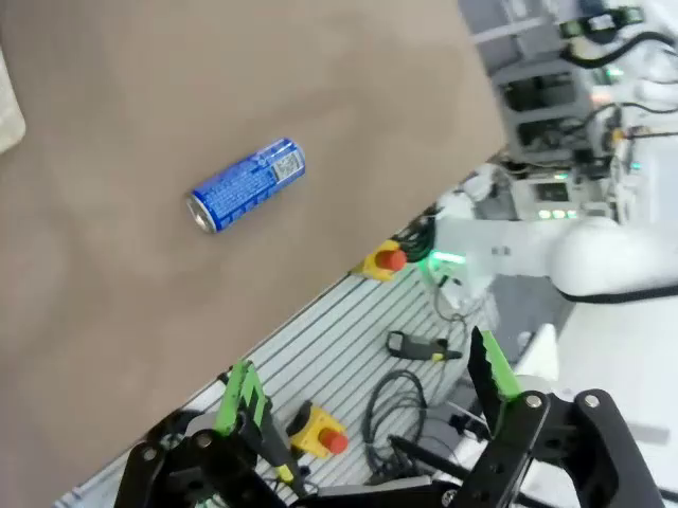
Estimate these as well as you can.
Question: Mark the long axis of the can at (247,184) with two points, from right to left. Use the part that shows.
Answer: (302,150) and (194,220)

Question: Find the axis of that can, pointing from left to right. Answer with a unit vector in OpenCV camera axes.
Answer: (0.67, -0.58, 0.46)

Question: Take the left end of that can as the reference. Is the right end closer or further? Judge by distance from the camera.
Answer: further

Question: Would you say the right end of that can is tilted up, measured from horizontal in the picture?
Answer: yep

